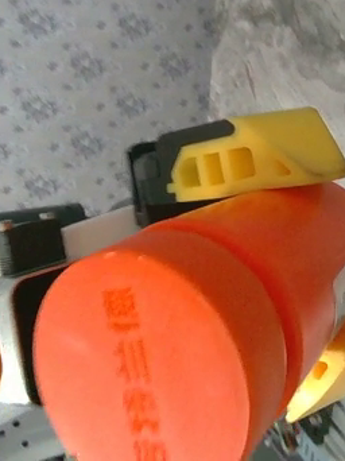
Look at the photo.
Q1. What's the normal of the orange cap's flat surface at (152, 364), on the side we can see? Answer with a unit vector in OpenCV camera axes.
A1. x=-0.53, y=0.20, z=-0.82

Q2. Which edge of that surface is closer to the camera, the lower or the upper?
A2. The upper edge

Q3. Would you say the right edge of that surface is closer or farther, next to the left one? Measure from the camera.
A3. Closer

